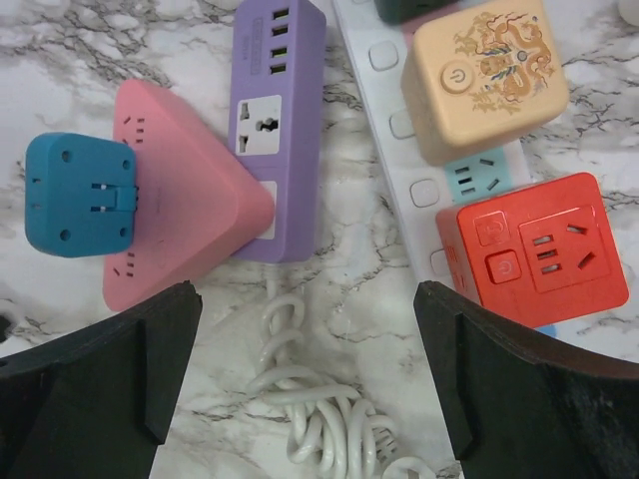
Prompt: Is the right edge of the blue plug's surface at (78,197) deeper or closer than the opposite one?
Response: Deeper.

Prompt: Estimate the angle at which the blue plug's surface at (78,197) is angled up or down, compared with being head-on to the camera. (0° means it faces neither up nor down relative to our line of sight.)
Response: 2° down.

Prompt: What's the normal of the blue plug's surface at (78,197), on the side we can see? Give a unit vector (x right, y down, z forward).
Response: x=0.93, y=0.08, z=-0.37

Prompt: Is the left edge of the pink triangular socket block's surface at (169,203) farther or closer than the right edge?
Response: Farther.

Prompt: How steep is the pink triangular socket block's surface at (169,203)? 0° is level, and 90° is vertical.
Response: 22°.

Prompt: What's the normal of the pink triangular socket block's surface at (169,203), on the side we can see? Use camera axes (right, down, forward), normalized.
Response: x=-0.50, y=0.00, z=-0.86

